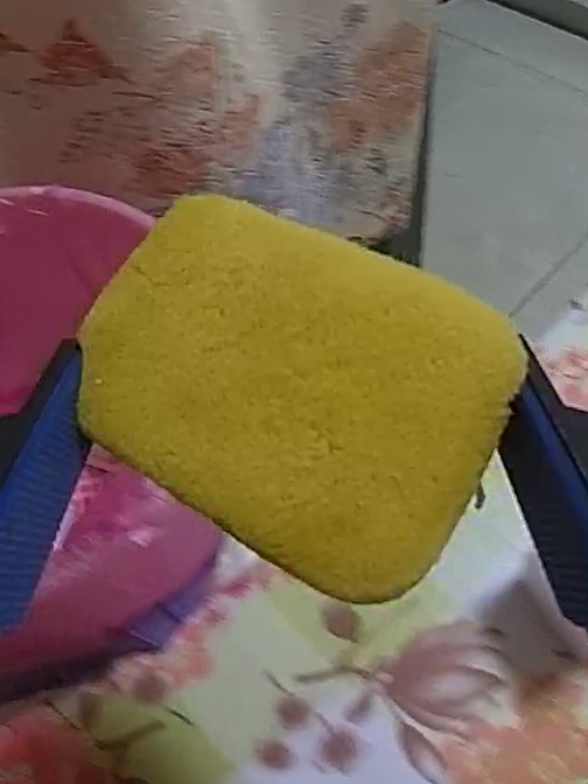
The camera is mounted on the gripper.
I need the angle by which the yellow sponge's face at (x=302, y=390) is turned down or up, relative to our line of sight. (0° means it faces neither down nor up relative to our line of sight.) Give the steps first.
Normal (right, down, forward): (-0.13, -0.25, -0.96)
Result: 15 degrees up
